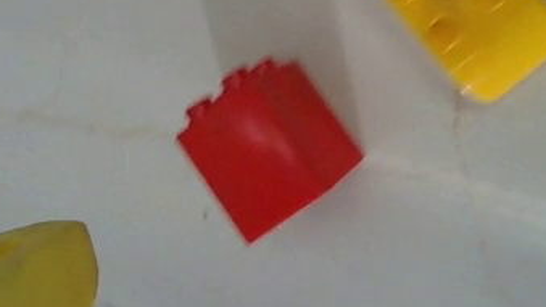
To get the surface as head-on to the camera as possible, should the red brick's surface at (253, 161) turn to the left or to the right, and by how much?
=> Turn it 26 degrees to the right
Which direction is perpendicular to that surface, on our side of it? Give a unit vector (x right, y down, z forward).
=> x=-0.39, y=0.25, z=-0.88
